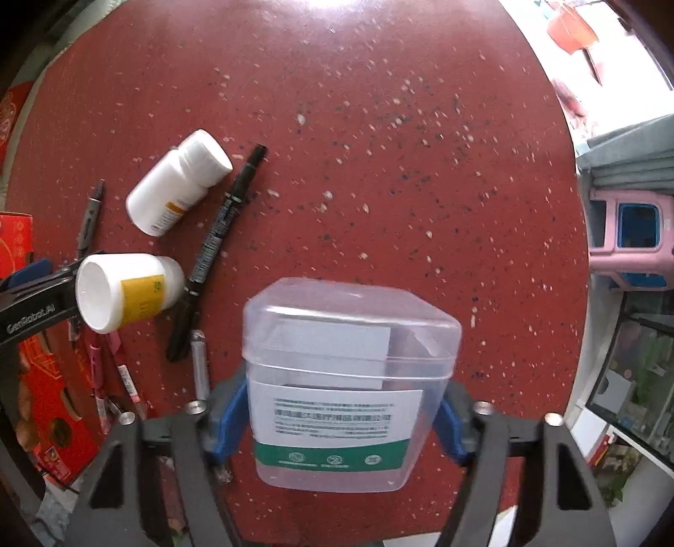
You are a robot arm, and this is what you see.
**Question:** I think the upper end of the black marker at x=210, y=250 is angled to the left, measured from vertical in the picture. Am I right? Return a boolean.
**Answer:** false

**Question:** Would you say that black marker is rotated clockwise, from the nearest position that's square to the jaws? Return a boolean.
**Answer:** true

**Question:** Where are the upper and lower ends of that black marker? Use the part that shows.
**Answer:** x=264, y=145 and x=173, y=361

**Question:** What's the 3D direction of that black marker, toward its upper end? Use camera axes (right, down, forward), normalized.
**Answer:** (0.46, -0.89, -0.05)

